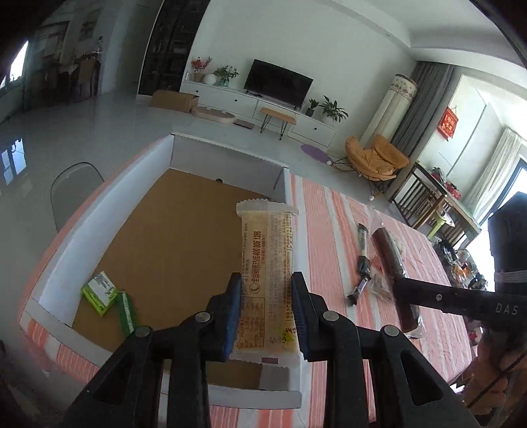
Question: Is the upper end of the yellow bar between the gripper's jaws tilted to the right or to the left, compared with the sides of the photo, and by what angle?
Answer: 0 degrees

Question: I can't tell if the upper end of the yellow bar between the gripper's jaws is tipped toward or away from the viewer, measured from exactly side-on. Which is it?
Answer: Away

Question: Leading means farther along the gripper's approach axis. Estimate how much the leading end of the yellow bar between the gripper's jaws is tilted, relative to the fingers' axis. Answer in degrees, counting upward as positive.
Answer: 50

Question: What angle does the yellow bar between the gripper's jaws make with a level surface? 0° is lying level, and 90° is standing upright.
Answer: 20 degrees

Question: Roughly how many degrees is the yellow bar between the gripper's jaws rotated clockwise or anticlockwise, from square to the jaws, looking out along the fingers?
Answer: 0 degrees

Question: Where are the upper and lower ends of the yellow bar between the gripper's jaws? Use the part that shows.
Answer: [266, 199] and [266, 366]

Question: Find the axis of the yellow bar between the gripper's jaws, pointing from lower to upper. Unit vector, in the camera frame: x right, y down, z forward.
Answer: [0.00, -0.88, 0.48]

